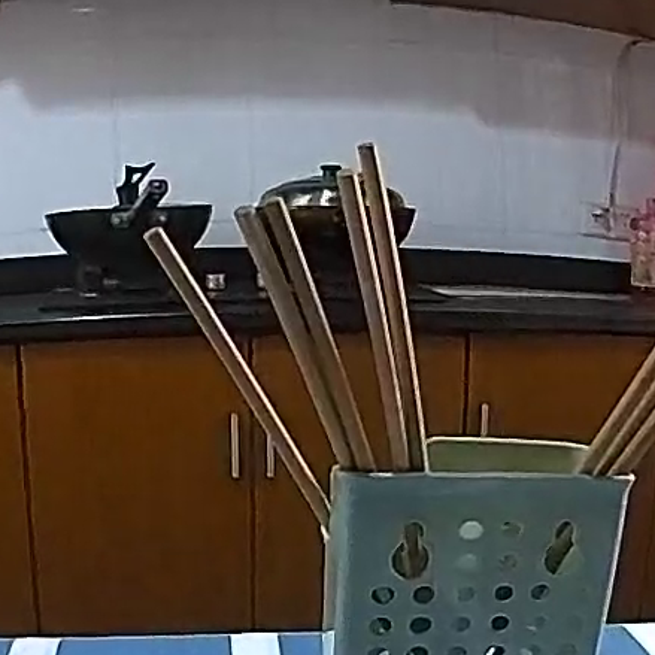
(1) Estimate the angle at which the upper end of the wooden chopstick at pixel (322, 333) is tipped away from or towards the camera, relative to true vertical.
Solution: 23° towards
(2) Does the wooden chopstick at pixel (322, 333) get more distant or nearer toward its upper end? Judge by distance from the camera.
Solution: nearer
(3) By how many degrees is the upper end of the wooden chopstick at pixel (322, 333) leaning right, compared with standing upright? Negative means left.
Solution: -19
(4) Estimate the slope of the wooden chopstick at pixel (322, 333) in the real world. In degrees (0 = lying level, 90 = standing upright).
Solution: 61°
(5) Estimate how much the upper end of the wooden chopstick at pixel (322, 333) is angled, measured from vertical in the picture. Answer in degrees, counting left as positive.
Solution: 20
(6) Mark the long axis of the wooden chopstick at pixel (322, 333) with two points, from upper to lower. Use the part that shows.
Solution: (271, 198) and (369, 470)
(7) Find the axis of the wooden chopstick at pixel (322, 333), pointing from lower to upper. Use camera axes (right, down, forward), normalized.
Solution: [-0.29, -0.85, -0.44]
